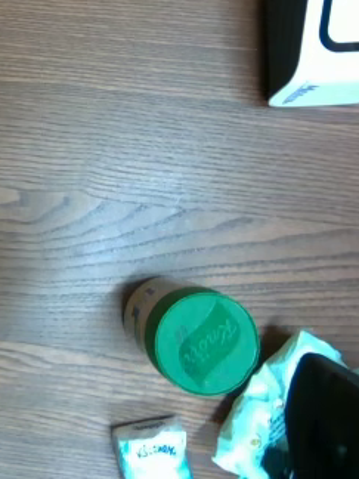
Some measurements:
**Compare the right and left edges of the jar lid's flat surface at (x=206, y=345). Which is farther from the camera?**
The right edge.

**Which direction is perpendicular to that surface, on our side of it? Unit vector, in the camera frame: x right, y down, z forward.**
x=0.32, y=0.04, z=-0.95

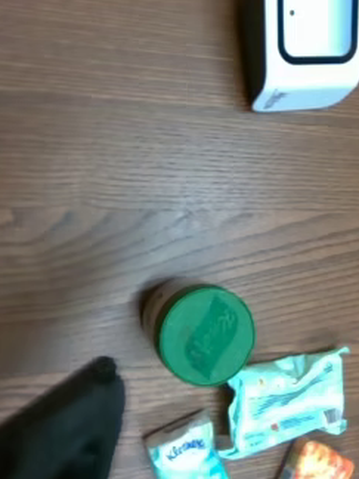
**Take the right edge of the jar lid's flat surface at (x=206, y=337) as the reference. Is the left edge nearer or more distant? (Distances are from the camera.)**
Nearer.

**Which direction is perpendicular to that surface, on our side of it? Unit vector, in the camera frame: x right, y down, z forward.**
x=0.20, y=-0.01, z=-0.98

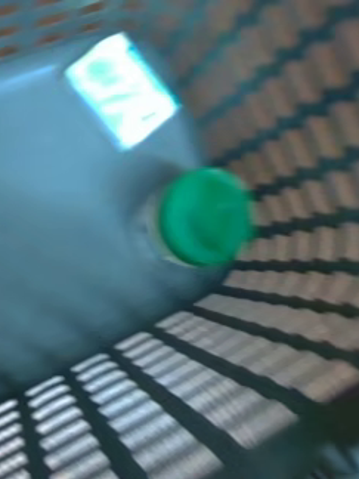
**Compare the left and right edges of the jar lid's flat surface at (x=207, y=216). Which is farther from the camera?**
The right edge.

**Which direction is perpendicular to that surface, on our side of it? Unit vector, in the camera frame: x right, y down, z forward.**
x=0.32, y=-0.08, z=-0.94

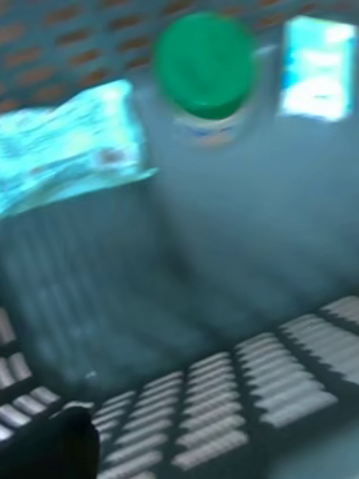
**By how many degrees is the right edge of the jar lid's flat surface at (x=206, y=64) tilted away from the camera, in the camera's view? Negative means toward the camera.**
-4

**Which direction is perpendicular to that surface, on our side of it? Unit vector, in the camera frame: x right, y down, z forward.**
x=-0.12, y=0.00, z=-0.99

